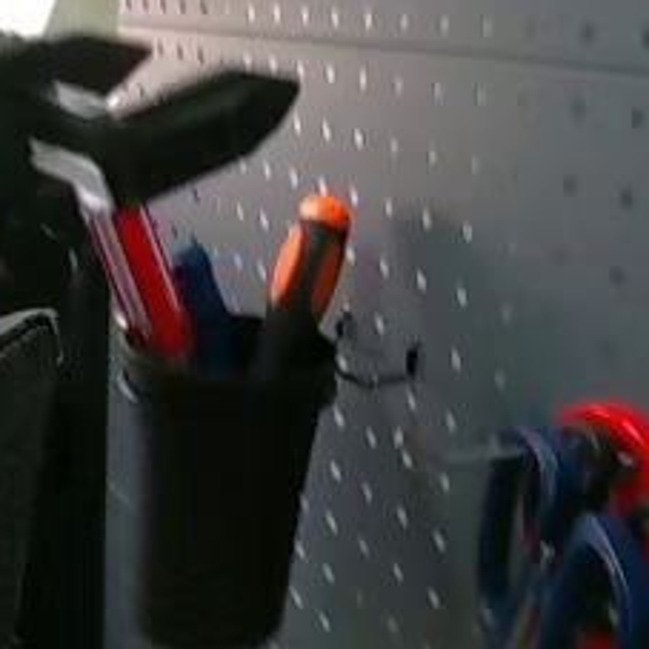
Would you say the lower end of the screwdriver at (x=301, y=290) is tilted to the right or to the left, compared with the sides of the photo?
left
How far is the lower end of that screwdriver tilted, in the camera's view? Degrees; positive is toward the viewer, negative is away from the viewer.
-1
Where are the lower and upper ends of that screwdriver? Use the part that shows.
(x=264, y=382) and (x=336, y=199)
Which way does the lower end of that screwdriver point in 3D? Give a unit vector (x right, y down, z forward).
[-0.37, 0.93, 0.03]
